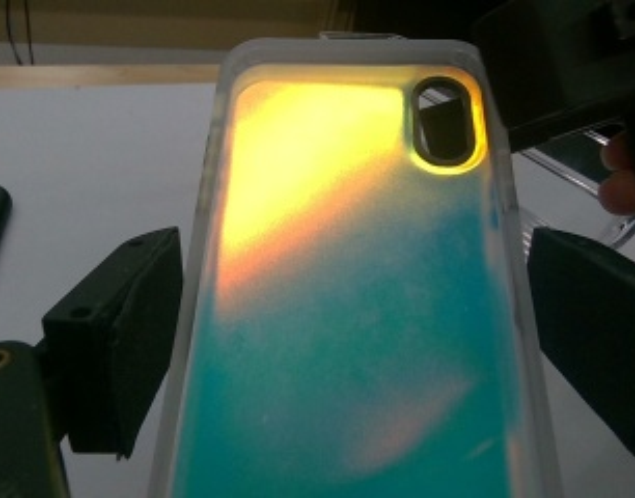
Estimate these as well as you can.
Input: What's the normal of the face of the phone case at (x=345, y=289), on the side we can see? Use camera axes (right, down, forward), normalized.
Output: (0.00, -0.42, -0.91)
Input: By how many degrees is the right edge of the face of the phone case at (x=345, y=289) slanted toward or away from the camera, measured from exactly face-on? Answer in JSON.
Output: {"direction": "away", "degrees": 4}
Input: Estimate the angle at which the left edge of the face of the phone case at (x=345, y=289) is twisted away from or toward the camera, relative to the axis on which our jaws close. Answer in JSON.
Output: {"direction": "away", "degrees": 1}
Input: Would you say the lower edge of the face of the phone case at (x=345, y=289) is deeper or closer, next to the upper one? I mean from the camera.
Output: Closer.
